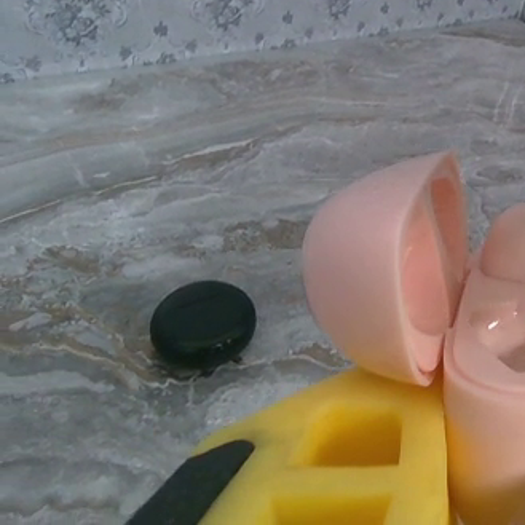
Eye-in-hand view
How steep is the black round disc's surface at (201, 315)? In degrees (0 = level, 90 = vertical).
2°
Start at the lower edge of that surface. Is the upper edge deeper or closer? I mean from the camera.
deeper
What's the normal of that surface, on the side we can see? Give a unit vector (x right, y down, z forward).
[0.05, -0.66, -0.75]
